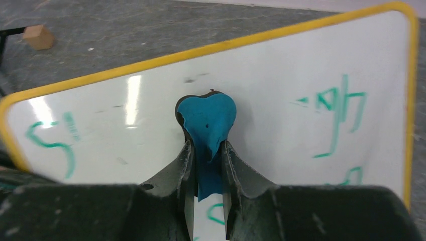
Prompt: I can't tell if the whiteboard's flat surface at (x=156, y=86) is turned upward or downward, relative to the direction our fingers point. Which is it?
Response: up

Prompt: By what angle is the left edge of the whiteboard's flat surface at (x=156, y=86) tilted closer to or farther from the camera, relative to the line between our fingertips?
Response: closer by 8°

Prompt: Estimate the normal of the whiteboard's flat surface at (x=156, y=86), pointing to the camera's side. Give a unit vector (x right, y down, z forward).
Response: (0.14, 0.24, -0.96)

